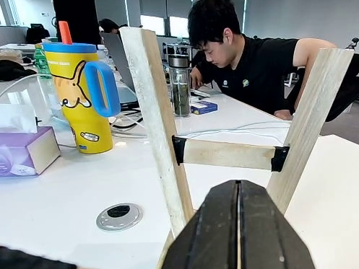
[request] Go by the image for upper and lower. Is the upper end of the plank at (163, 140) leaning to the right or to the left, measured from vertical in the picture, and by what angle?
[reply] 13 deg left
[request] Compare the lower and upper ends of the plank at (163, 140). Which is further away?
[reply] lower
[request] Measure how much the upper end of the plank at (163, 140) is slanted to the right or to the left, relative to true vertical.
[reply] 7 deg left
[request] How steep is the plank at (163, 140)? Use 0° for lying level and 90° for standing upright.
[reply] 80 deg
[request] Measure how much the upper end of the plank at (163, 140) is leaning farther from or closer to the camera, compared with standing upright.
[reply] 7 deg farther
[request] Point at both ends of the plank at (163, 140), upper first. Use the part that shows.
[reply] (136, 27) and (184, 233)
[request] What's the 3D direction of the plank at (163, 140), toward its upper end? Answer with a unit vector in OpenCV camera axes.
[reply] [-0.16, -0.95, -0.26]
